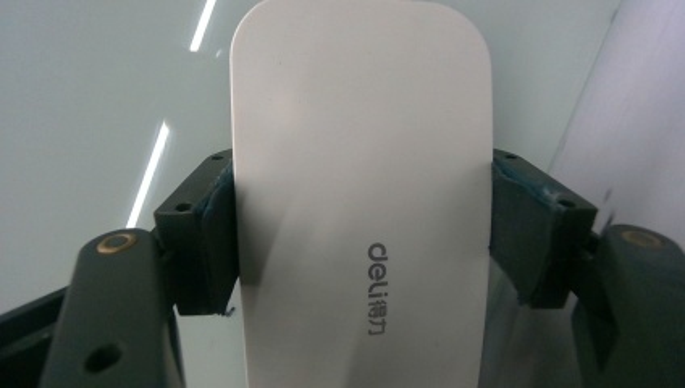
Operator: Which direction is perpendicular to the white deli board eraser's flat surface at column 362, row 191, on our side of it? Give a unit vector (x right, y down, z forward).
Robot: (0.08, 0.11, -0.99)
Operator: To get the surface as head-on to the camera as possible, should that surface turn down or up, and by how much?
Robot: Turn it up by 6°
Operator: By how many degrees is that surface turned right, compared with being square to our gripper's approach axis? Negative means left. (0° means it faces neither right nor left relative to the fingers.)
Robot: 5
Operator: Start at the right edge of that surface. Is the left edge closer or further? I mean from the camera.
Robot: Closer
